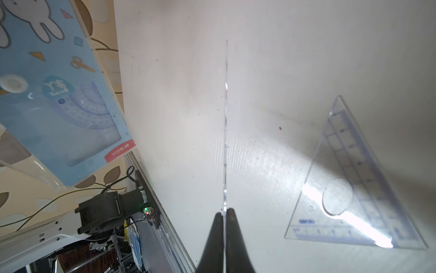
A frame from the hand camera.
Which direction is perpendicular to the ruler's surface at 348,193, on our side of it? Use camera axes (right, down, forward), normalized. x=-0.74, y=0.19, z=-0.65
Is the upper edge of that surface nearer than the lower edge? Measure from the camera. yes
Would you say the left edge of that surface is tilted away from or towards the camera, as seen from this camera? away from the camera
